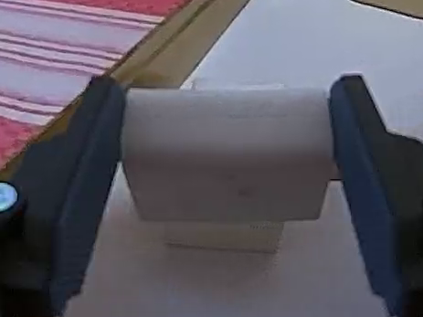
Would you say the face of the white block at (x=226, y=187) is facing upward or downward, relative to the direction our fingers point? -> Down.
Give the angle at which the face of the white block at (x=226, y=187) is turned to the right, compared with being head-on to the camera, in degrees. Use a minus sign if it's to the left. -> -1
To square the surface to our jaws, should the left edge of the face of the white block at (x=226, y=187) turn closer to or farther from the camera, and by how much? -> Turn it 1 degree closer to the camera.
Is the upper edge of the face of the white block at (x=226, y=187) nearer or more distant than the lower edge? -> Nearer.
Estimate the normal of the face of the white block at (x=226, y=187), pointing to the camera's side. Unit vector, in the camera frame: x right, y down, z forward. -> x=-0.02, y=0.86, z=-0.51
